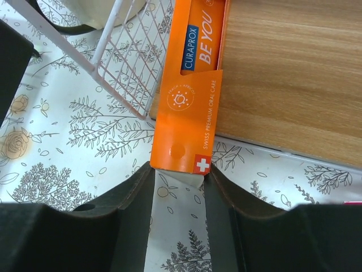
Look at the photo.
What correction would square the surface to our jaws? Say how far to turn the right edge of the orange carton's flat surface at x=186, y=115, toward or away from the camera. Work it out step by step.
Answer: Normal (right, down, forward): x=-0.08, y=-0.09, z=-0.99
Line between the fingertips: x=1.00, y=0.00, z=-0.01
Result: Turn it away from the camera by 4 degrees.
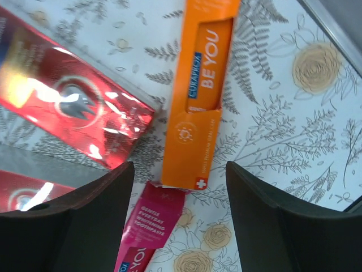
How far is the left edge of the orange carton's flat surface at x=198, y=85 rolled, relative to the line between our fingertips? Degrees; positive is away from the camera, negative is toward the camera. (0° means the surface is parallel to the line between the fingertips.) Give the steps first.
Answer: Normal (right, down, forward): x=0.16, y=0.18, z=-0.97
Line between the fingertips: x=1.00, y=0.00, z=-0.01
Result: -9
